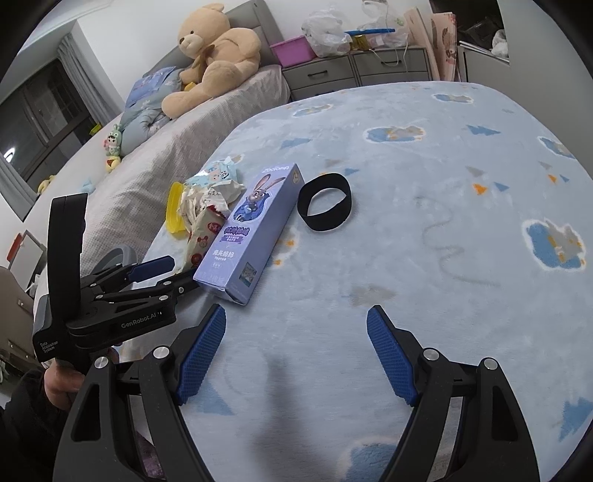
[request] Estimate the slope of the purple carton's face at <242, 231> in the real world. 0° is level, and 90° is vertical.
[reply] 1°
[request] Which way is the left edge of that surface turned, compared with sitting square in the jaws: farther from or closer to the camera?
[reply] farther from the camera
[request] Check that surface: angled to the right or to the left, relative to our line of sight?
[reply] to the left
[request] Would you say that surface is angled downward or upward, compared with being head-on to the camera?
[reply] upward
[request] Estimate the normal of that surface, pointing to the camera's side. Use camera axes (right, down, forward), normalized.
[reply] [-0.33, -0.60, -0.73]
